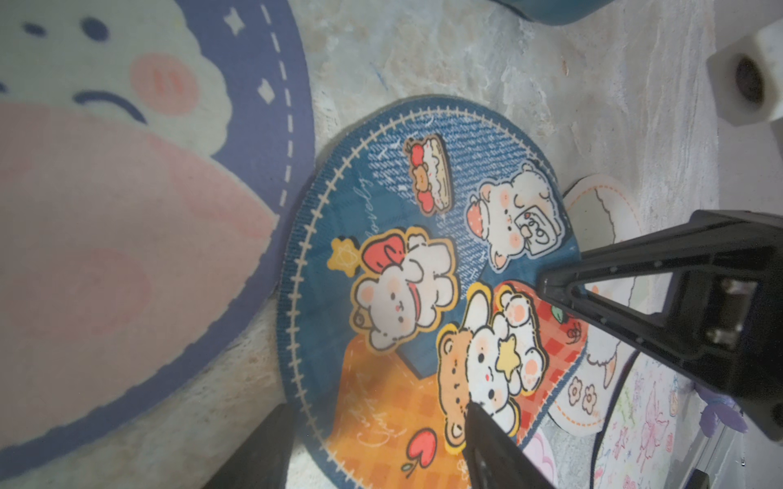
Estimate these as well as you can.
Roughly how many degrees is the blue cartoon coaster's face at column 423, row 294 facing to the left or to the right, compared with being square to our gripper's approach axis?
to the right by 31 degrees
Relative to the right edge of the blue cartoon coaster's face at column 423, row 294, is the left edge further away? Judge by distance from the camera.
nope
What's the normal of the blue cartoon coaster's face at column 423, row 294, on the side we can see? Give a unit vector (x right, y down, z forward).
x=0.50, y=0.02, z=-0.86
